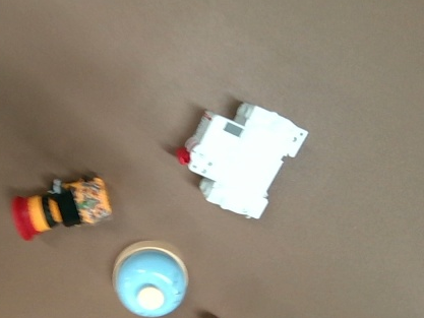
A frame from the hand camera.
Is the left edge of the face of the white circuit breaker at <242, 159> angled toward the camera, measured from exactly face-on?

yes

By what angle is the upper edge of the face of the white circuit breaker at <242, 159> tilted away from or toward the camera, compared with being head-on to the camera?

13 deg toward

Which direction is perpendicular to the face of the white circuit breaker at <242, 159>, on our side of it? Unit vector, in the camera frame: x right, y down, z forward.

x=0.17, y=0.21, z=-0.96

